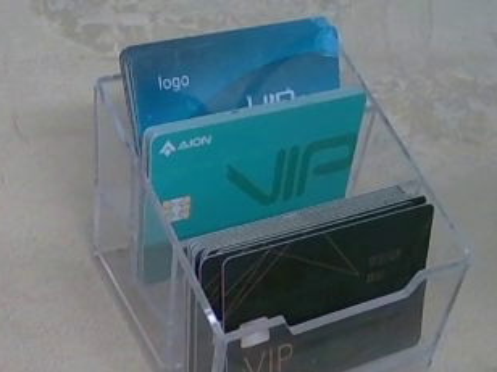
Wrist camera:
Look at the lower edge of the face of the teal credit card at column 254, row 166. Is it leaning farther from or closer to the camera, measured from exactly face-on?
Farther
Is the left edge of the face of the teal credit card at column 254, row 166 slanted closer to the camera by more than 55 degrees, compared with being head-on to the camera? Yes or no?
No
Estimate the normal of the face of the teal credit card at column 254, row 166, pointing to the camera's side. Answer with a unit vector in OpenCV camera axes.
[0.59, 0.32, -0.74]
